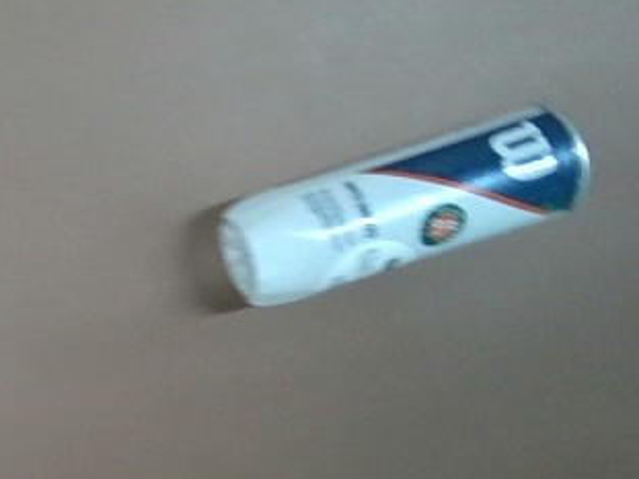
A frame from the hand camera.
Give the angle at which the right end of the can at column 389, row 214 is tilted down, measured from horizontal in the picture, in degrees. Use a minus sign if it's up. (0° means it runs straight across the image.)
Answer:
-19
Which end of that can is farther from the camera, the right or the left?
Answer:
The right end.
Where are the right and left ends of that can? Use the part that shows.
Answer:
column 586, row 147 and column 226, row 269
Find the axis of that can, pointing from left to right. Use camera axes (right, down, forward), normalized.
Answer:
(0.88, -0.31, 0.35)
